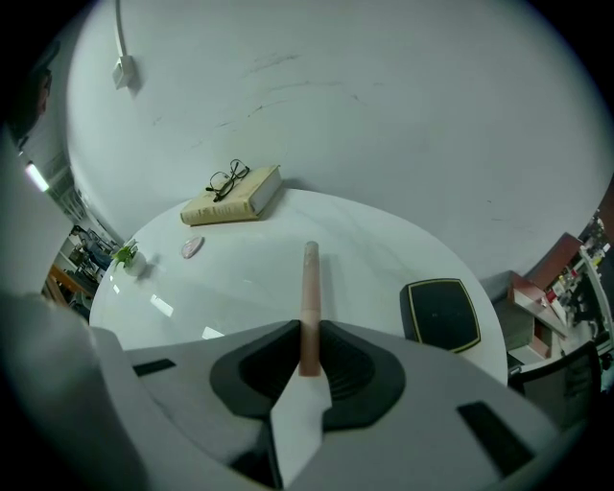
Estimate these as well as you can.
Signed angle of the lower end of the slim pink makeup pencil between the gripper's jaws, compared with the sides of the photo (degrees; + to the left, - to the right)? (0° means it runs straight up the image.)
1
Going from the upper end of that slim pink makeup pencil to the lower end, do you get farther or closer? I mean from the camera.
Closer
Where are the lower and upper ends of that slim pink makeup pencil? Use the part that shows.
x=309, y=376 and x=312, y=242
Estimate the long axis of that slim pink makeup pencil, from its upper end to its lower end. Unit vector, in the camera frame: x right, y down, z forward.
(-0.04, 0.65, -0.76)
